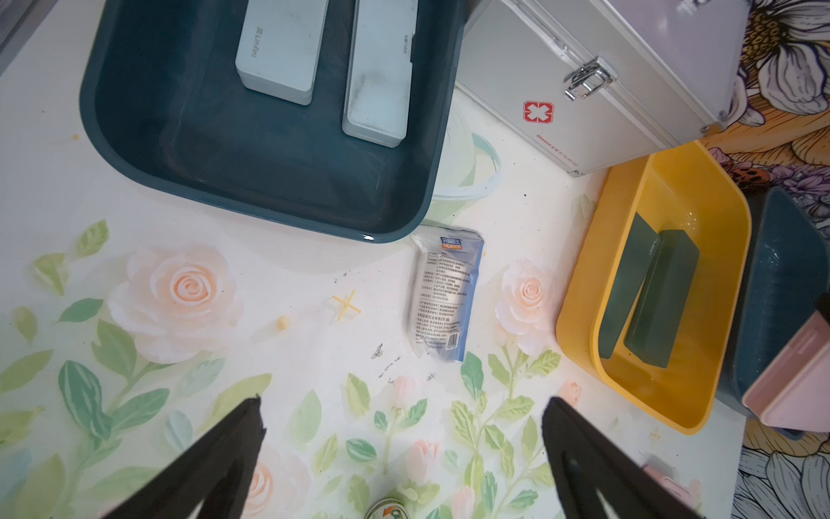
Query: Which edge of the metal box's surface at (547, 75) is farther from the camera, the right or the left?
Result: left
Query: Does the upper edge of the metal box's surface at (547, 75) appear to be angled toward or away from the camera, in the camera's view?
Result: toward
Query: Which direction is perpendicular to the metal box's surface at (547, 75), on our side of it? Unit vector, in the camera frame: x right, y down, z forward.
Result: [-0.38, 0.91, -0.19]
